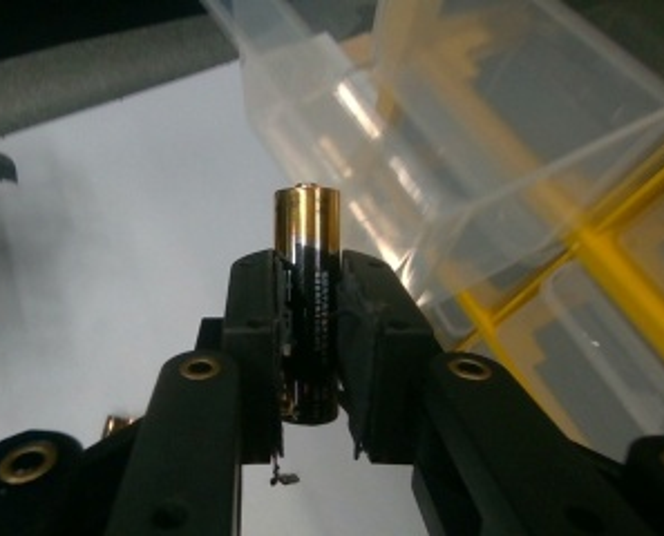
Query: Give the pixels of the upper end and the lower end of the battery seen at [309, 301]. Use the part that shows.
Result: [307, 184] and [311, 423]
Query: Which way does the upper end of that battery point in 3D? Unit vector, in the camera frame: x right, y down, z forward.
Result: x=-0.02, y=-1.00, z=0.04
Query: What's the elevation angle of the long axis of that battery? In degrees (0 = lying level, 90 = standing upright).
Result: 24 deg
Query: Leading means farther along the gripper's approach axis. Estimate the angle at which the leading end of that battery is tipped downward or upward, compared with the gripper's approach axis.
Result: 69 deg upward
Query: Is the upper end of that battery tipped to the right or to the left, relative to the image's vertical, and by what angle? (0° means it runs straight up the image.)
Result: 1 deg to the left
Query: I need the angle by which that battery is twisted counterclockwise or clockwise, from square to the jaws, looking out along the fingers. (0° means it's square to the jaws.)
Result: 1 deg counterclockwise
